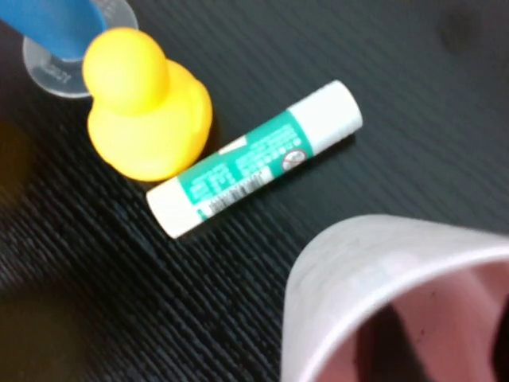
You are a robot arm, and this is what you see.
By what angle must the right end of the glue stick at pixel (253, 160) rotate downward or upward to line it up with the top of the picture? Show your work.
Ends: right (353, 98); left (156, 219)
Result: Turn it 32° down

